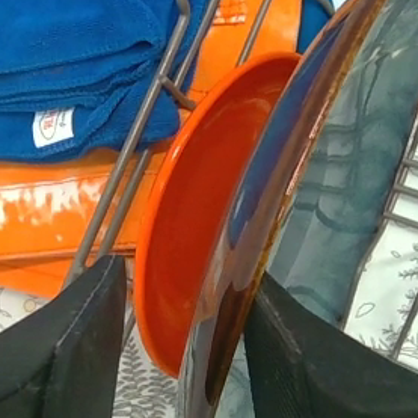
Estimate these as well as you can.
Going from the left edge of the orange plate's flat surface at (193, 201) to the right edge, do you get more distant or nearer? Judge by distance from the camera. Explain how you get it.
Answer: Normal (right, down, forward): (0.74, 0.30, -0.60)
Result: more distant
